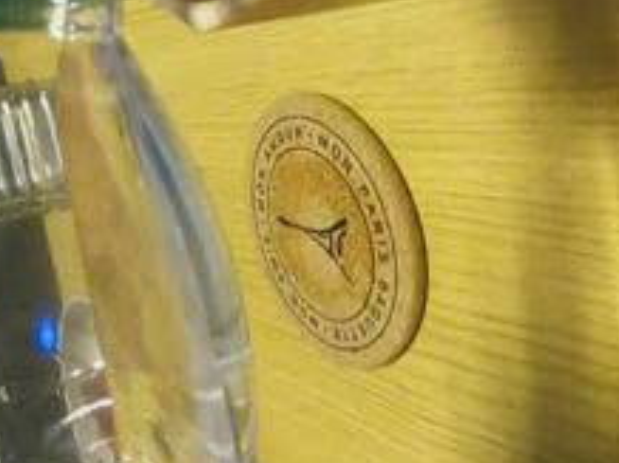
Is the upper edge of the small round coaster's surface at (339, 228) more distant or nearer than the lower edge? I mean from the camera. Nearer.
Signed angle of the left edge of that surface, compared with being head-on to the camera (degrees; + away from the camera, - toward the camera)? 58
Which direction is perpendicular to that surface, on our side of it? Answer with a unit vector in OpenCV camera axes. [-0.84, 0.23, -0.48]
